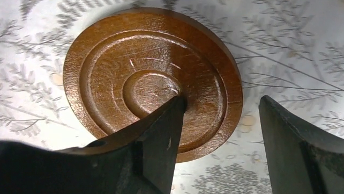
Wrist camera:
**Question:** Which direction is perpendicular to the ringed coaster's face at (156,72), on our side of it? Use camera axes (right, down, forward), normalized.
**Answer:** x=-0.23, y=0.55, z=-0.80

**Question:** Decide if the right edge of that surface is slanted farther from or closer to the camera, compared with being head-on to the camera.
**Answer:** closer

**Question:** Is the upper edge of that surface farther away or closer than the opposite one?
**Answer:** closer

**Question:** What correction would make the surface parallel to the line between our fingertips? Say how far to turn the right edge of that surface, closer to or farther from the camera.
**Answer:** turn it 2 degrees farther from the camera

